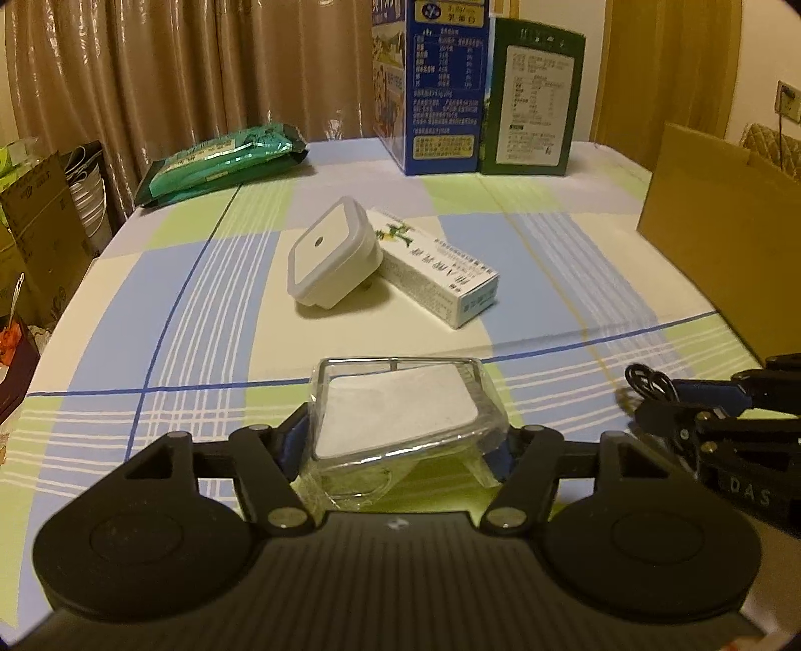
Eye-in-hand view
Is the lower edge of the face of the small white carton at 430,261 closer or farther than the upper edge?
closer
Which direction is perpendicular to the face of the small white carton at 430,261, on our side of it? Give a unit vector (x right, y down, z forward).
x=0.02, y=-0.71, z=-0.70
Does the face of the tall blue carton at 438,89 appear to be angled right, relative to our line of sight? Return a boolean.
true
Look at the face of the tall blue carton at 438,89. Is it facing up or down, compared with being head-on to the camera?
down
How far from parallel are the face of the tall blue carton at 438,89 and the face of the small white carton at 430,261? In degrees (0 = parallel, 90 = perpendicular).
89°
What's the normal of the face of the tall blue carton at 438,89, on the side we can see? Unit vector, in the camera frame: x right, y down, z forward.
x=0.22, y=0.68, z=-0.70
